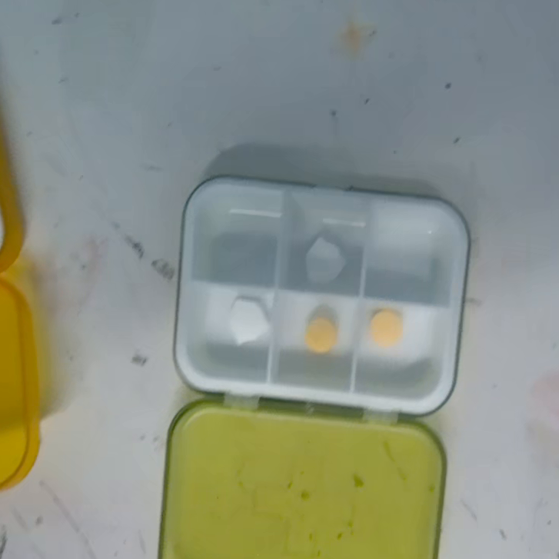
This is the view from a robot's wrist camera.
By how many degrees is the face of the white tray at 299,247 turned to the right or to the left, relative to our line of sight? 6 deg left.
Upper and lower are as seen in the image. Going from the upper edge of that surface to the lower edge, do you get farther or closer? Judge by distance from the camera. Closer.
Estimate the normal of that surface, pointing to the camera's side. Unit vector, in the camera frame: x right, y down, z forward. [-0.14, -0.13, -0.98]
